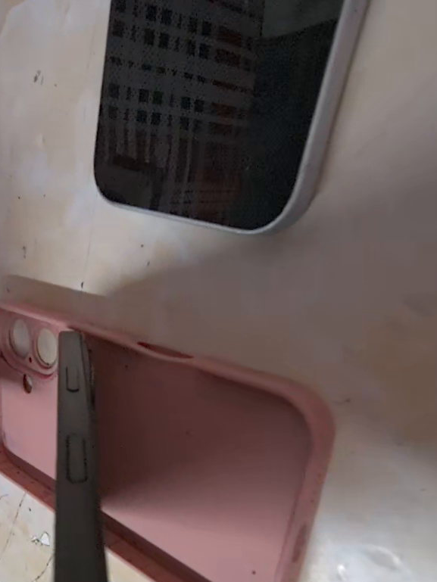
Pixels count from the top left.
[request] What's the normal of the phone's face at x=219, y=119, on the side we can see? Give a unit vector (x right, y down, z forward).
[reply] x=-0.57, y=0.02, z=-0.82
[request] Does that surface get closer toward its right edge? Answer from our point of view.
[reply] yes
